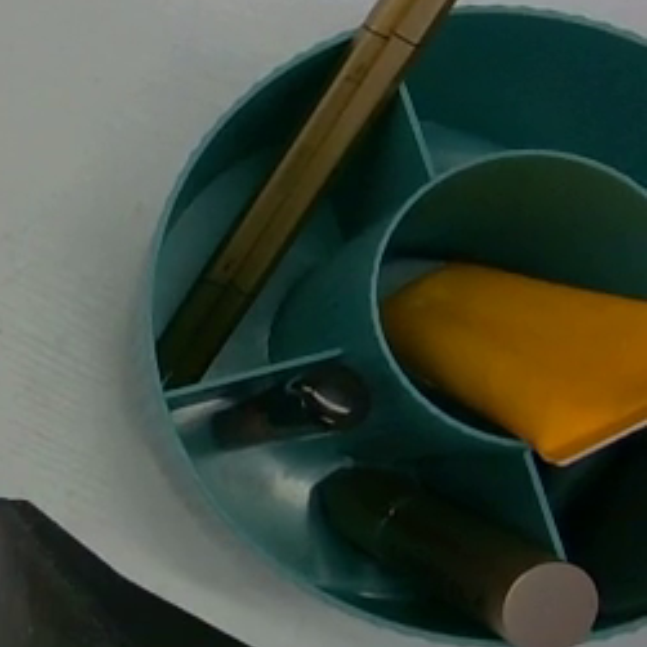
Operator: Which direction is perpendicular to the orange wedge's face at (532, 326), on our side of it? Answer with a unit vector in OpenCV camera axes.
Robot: [-0.41, -0.77, -0.48]
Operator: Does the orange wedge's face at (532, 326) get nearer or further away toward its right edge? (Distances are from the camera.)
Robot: nearer
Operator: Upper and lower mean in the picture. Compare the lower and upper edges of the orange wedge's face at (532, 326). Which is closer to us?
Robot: lower
